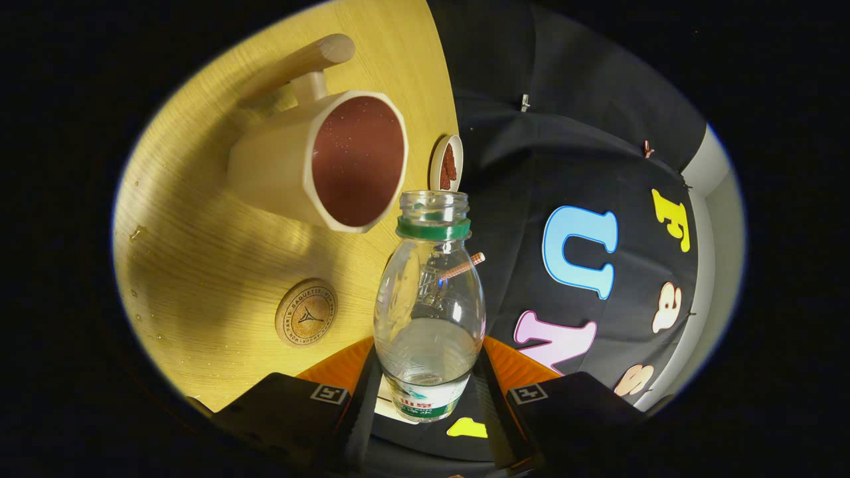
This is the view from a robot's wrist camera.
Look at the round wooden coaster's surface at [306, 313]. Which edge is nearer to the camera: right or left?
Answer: left
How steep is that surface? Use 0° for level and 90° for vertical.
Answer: 1 degree
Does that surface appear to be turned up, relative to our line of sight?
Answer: no
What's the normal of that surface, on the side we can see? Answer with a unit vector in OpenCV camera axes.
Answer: x=0.94, y=0.14, z=-0.30
